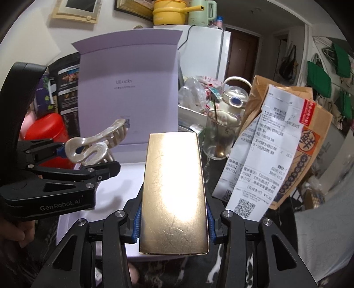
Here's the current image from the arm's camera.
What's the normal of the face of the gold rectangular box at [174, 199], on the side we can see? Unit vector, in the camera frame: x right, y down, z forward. (0.00, -0.59, -0.81)
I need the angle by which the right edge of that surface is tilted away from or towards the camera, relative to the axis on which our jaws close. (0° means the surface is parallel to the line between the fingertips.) 1 degree towards the camera.
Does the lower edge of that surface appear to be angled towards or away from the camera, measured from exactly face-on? Towards the camera.
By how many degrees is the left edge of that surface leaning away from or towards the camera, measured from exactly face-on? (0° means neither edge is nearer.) 1 degree away from the camera.
